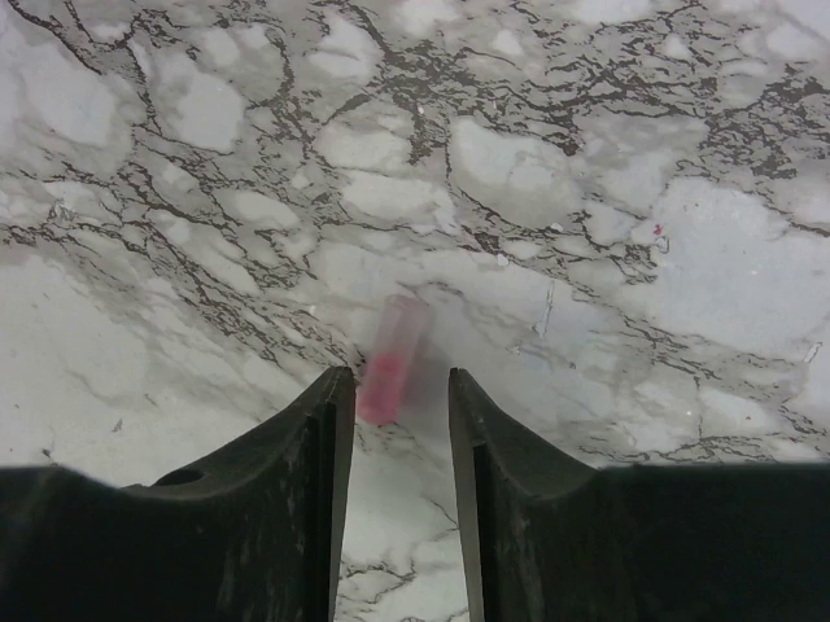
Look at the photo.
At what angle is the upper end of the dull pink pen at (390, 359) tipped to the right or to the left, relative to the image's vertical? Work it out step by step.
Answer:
Ends: upper (409, 297); lower (372, 423)
Result: To the right by 16°.
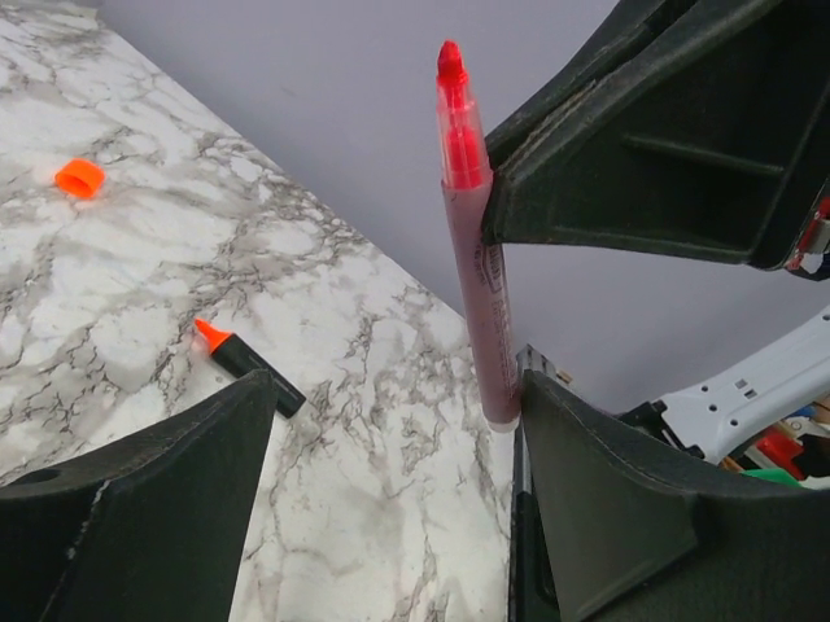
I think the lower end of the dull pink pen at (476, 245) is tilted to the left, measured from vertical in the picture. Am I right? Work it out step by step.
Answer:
Ends: lower (506, 432); upper (443, 42)
Result: No.
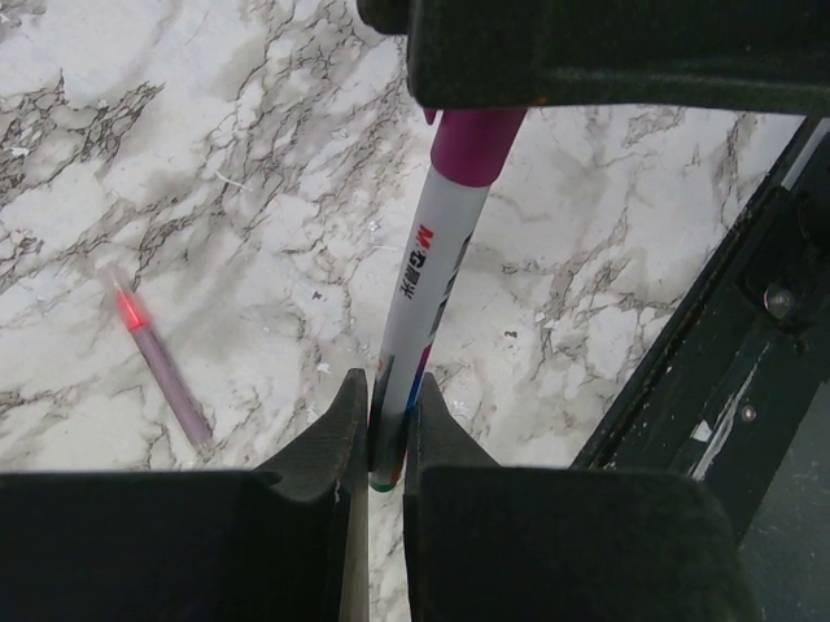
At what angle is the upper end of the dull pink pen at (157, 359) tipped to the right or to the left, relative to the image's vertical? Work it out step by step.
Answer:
Ends: upper (107, 267); lower (206, 447)
Result: To the left by 29°.
